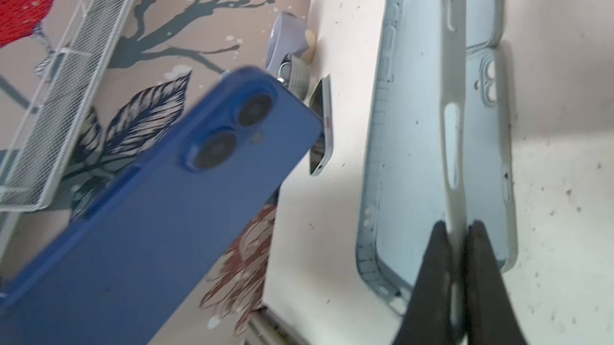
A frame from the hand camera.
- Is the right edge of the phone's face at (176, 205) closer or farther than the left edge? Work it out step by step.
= Normal (right, down, forward): (0.61, 0.55, -0.57)
Result: farther
